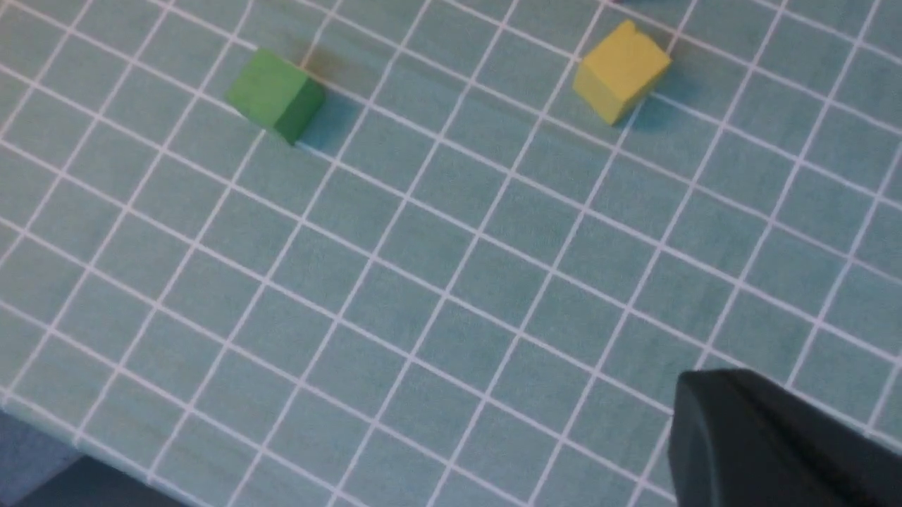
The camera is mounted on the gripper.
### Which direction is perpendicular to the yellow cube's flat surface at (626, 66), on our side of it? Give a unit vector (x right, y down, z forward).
[-0.08, -0.14, -0.99]

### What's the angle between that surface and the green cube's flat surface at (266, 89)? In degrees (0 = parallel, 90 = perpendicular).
1 deg

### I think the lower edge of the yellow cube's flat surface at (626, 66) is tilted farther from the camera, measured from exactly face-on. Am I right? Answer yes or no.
no

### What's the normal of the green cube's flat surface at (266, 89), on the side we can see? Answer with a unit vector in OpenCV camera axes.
[-0.08, -0.13, -0.99]

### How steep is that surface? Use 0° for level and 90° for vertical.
3 deg

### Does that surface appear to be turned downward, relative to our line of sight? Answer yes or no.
no

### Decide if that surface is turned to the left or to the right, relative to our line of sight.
to the left

